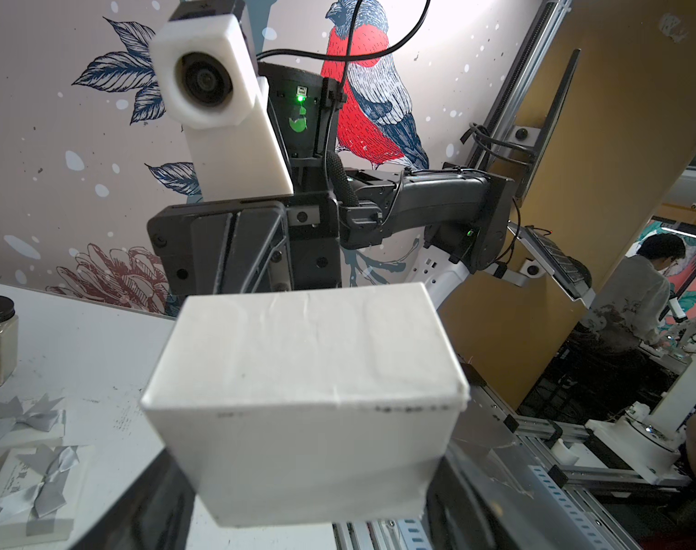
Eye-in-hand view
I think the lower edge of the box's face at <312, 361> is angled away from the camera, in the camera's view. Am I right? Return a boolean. false
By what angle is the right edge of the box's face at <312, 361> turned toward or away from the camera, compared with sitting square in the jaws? toward the camera by 3 degrees
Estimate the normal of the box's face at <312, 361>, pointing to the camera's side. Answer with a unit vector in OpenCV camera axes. x=0.04, y=-0.71, z=-0.70
